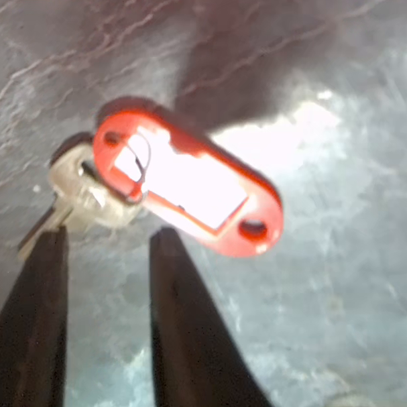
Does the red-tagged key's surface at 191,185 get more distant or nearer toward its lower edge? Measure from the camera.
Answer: More distant.
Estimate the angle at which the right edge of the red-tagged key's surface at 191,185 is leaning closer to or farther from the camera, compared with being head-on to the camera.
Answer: Closer by 5°.
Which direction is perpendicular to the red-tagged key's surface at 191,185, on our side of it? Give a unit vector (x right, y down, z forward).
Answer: x=-0.05, y=0.67, z=-0.74
